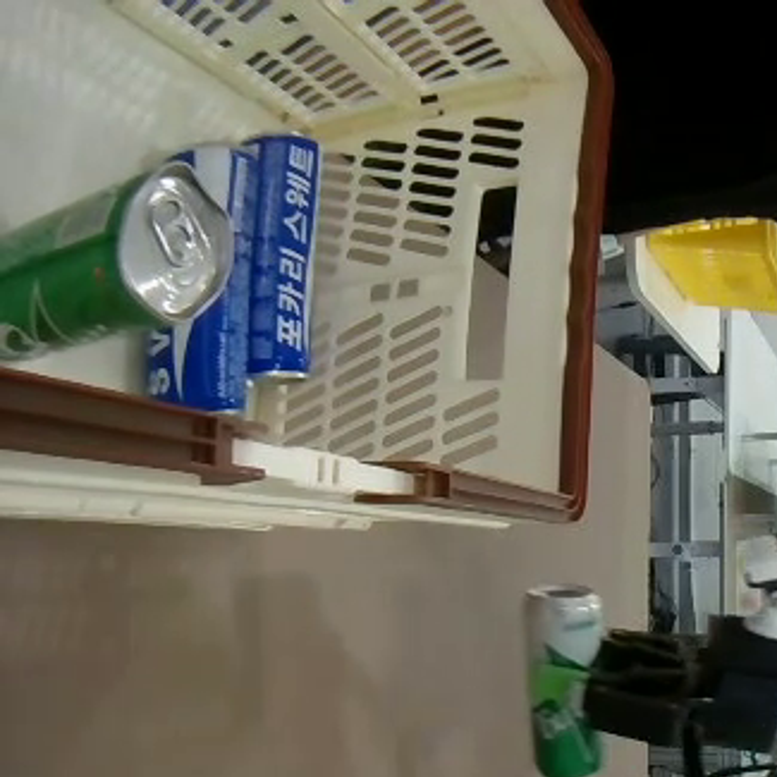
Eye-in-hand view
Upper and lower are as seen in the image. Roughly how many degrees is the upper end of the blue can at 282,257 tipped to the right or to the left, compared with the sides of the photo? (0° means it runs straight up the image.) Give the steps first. Ends: upper 289,134; lower 282,380
Result: right by 2°
